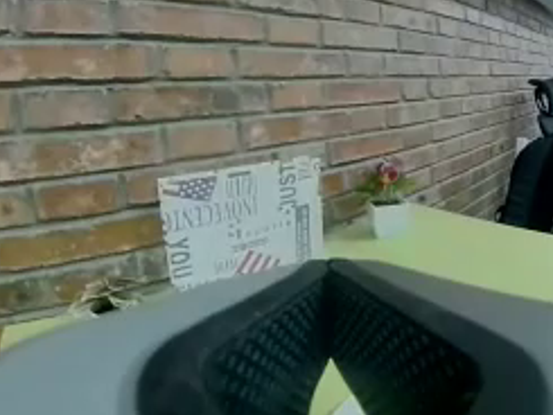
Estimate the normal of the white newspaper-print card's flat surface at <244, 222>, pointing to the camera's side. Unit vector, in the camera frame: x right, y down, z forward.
(0.46, 0.27, -0.84)
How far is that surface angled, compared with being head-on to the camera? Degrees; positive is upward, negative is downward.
-20
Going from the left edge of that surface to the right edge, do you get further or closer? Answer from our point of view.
further
